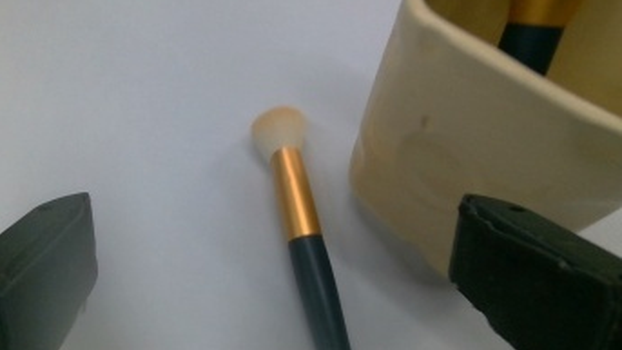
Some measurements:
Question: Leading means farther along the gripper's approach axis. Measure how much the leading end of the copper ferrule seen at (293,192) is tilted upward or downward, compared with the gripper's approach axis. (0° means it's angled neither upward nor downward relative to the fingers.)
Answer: upward by 47°

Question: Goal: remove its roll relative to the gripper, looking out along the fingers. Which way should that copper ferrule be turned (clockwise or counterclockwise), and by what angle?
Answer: turn it clockwise by 13°

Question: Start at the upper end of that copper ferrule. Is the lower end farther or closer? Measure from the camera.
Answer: closer

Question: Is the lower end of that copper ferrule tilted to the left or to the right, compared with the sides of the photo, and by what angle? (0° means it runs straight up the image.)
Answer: to the right by 14°

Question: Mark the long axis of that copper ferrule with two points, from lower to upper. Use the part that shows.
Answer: (305,237) and (282,147)

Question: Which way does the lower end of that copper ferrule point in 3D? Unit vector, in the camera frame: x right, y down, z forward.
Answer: x=0.24, y=0.88, z=-0.41

